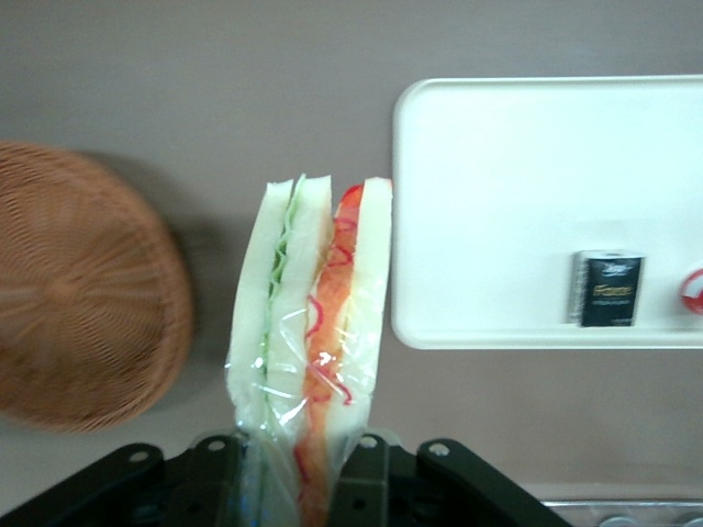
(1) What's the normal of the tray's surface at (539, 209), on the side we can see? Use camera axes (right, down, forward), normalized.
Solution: x=-0.04, y=0.26, z=-0.96
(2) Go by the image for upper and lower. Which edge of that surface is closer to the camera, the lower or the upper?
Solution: The upper edge
